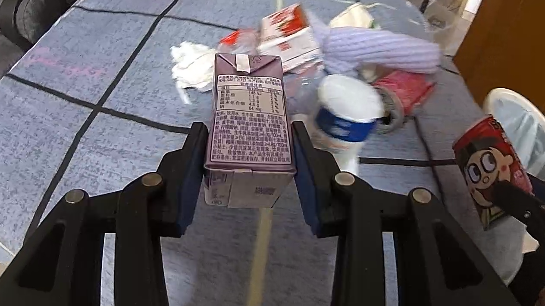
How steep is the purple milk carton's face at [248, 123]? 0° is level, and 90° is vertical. 8 degrees
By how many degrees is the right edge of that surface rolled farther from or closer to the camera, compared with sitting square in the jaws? Farther by 4 degrees
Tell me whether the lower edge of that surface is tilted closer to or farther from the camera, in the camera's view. Closer
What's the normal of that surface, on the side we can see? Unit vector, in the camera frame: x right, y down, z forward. [0.16, -0.40, -0.90]
